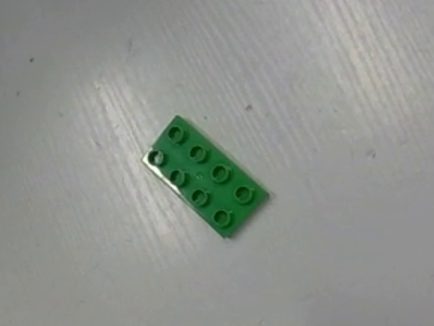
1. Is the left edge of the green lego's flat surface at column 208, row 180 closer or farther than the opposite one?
Farther.
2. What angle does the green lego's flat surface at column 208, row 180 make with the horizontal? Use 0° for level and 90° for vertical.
3 degrees.
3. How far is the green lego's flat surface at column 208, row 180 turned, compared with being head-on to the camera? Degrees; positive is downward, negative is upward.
-6
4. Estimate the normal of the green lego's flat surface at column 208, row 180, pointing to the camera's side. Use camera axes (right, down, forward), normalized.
[-0.21, -0.12, -0.97]
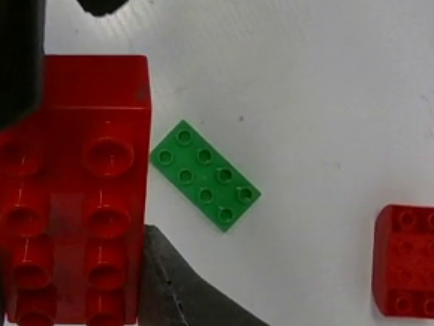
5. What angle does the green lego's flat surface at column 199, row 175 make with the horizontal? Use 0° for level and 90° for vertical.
2 degrees.
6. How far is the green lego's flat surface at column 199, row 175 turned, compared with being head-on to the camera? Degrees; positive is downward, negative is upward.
-2
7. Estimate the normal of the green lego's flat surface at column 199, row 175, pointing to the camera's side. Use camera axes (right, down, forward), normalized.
[0.21, -0.05, -0.98]
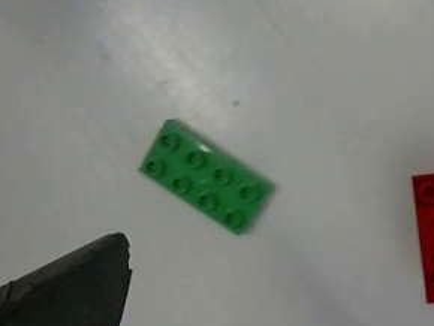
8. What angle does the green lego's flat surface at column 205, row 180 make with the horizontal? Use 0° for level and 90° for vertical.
3 degrees.
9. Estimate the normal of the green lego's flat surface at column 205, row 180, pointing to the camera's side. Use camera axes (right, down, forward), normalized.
[-0.27, 0.12, -0.95]
